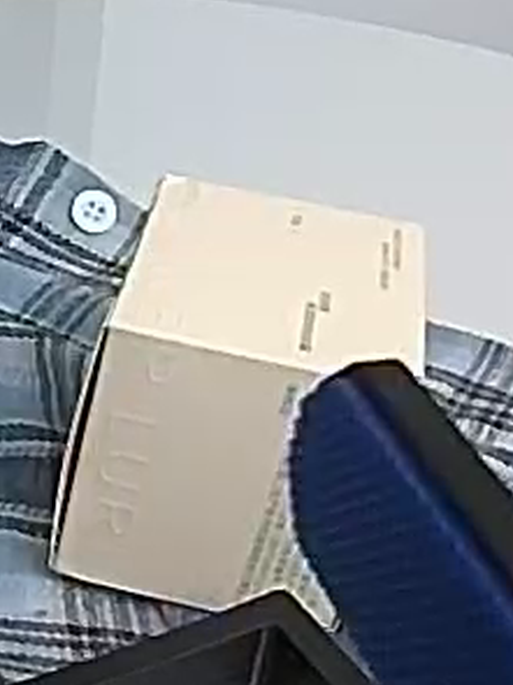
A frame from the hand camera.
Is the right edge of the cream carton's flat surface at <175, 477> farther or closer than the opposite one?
closer
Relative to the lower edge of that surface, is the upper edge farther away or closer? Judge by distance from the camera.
closer
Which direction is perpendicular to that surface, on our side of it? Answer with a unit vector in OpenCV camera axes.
[-0.11, 0.53, -0.84]
